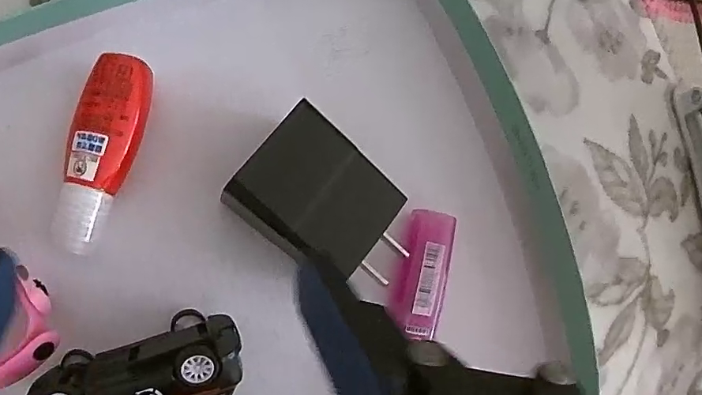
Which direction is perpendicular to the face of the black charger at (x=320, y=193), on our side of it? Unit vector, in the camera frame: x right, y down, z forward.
[0.33, -0.12, -0.94]
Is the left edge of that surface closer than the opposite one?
yep
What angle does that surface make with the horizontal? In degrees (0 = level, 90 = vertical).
5°
